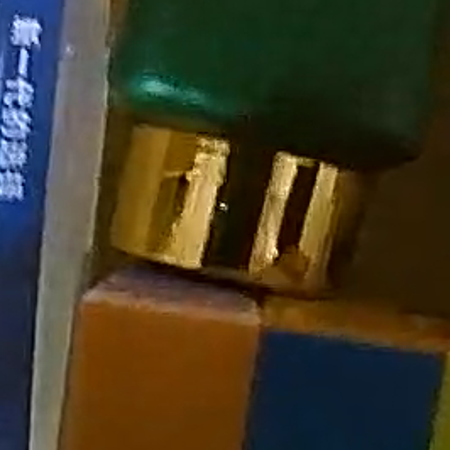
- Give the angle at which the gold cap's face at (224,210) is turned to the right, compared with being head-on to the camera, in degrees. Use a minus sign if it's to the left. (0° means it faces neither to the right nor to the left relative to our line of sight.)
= 5
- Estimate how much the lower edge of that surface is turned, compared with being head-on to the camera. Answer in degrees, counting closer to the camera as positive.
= -6
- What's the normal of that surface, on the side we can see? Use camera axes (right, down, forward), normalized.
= x=0.09, y=0.12, z=-0.99
